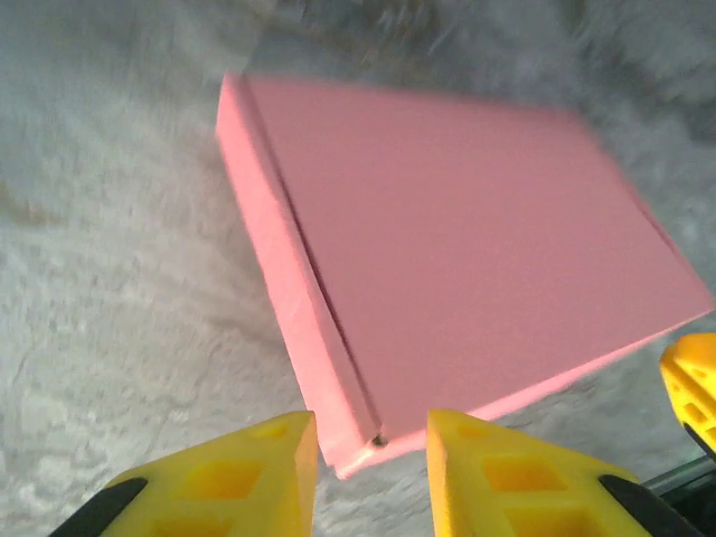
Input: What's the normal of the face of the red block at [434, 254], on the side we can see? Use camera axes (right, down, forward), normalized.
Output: (0.39, -0.46, -0.80)
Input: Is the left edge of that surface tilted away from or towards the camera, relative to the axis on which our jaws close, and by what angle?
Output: Towards by 25 deg.
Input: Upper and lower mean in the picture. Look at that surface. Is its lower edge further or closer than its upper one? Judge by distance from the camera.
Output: Closer.
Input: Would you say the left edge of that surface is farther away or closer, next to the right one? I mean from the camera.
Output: Closer.
